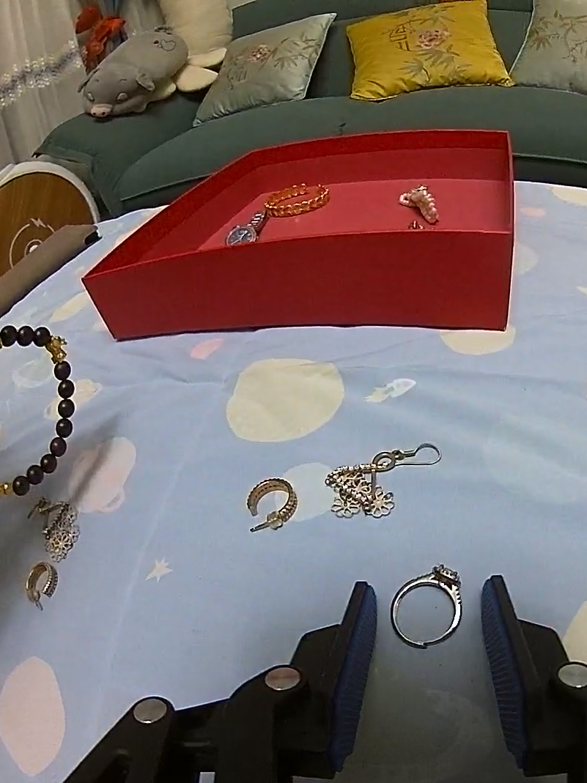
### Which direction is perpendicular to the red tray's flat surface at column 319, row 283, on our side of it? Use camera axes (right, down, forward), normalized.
(-0.32, 0.72, -0.62)

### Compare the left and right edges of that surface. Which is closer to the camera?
Right.

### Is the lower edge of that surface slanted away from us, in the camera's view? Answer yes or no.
Yes.

